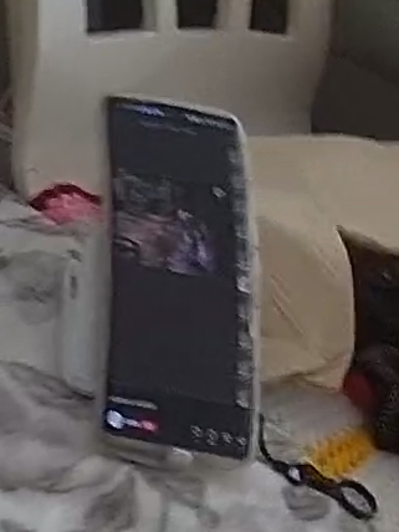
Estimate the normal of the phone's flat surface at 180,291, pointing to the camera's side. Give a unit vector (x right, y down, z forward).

x=0.29, y=-0.32, z=-0.90

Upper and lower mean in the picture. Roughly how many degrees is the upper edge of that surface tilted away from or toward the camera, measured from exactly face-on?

Away from the camera by 18 degrees.

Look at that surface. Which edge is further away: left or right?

The right edge.

